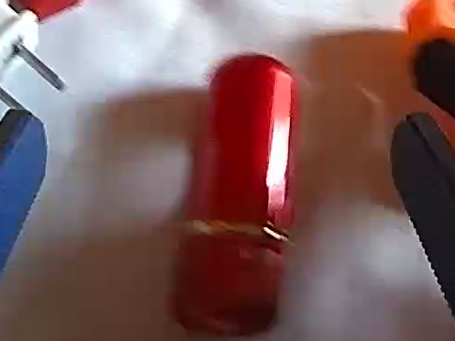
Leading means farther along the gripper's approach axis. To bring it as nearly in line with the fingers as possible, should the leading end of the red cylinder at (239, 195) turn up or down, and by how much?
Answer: Turn it 41 degrees down
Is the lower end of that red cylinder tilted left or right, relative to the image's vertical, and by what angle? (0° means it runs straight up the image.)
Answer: 7 degrees left
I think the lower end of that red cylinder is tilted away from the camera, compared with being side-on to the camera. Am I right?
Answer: No
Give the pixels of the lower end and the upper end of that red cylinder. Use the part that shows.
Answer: (220, 335) and (255, 54)
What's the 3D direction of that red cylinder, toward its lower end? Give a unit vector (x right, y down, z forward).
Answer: (-0.12, 0.97, -0.23)
